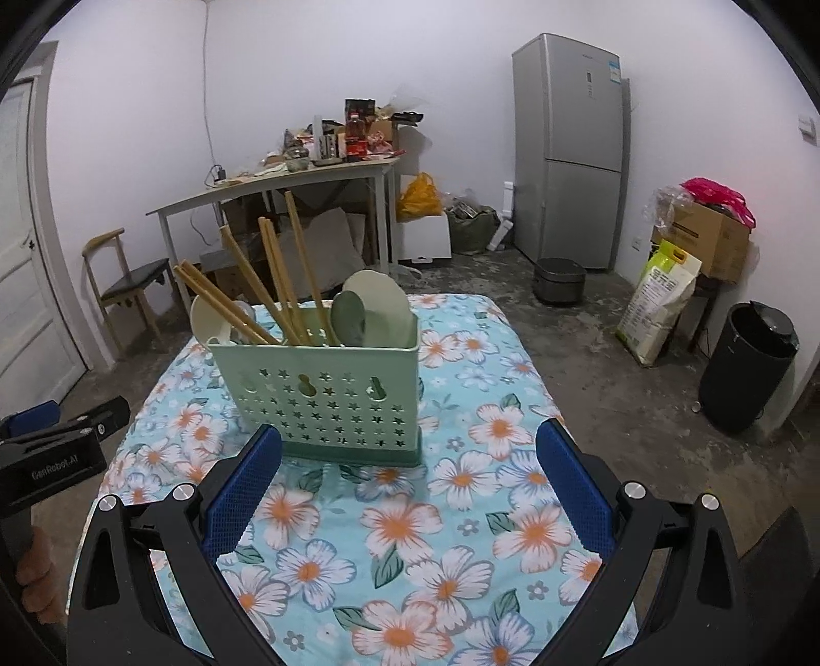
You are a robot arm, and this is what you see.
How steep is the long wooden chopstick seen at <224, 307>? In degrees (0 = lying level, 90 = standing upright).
60°

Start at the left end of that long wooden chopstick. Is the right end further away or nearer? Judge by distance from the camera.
further away

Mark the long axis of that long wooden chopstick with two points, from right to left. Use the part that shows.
<274, 349> and <176, 264>

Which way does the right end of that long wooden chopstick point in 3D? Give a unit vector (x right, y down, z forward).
(0.42, 0.55, 0.72)

